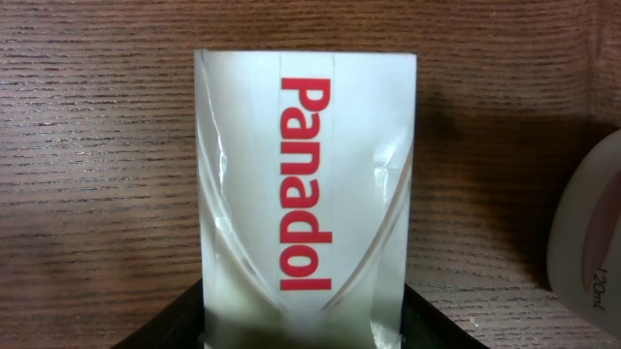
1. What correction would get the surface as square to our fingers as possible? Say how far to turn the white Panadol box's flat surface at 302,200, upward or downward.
Turn it 19° downward
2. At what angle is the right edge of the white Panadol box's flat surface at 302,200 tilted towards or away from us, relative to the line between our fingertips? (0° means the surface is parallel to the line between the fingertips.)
4° away from us
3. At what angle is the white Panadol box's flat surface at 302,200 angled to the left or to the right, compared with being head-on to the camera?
2° to the right
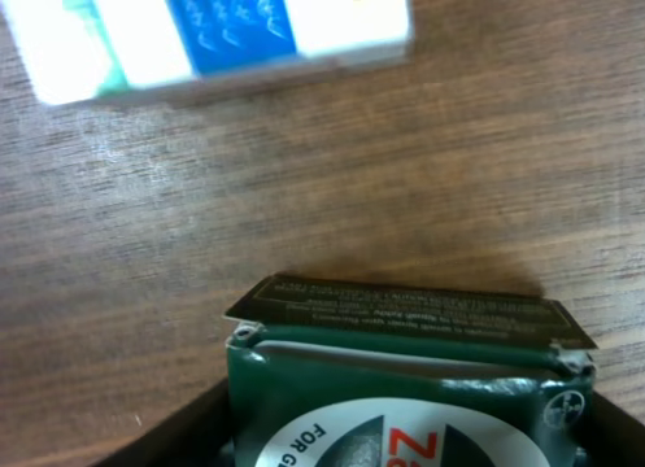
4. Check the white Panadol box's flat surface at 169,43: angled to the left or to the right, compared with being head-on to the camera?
To the left
